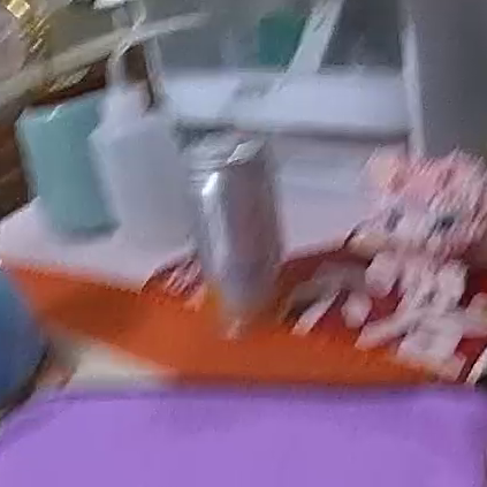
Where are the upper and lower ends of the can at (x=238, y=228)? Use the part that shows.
(x=225, y=134) and (x=250, y=323)

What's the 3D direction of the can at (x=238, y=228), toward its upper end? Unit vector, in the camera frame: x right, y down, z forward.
x=-0.13, y=-0.94, z=-0.30

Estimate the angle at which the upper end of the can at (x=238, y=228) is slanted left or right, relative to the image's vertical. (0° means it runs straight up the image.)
8° left

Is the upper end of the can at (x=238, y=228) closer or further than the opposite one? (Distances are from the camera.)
Closer

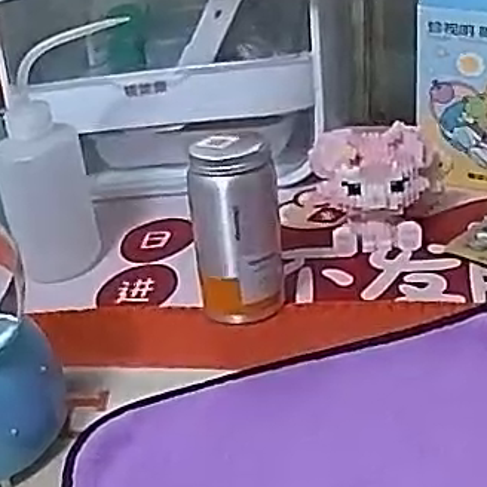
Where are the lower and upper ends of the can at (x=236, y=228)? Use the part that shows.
(x=244, y=324) and (x=230, y=133)

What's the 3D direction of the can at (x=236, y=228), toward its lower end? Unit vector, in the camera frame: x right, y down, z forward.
x=0.08, y=0.92, z=0.38

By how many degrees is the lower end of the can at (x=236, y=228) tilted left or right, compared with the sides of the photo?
4° right

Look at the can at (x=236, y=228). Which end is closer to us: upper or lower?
Upper

